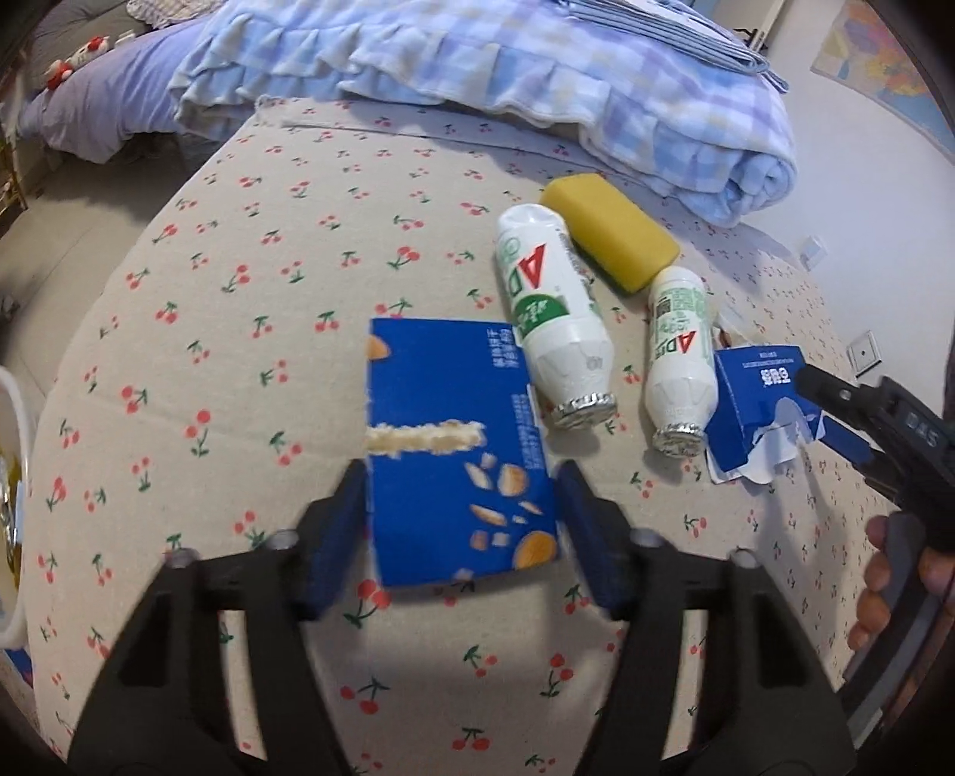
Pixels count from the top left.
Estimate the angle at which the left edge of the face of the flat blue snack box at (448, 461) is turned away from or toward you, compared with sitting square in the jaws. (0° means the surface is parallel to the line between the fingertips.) toward by 12°
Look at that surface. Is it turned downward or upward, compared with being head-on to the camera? up
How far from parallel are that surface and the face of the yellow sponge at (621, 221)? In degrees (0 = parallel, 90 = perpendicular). 3°
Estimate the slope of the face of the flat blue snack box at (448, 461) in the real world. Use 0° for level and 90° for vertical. 1°
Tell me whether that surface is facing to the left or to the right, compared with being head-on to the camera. right
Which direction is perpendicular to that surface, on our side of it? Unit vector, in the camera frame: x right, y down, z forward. [0.25, -0.45, -0.86]
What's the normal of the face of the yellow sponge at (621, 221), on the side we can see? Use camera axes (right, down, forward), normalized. [0.24, -0.40, -0.88]
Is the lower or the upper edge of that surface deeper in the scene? upper
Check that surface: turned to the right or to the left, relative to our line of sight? right
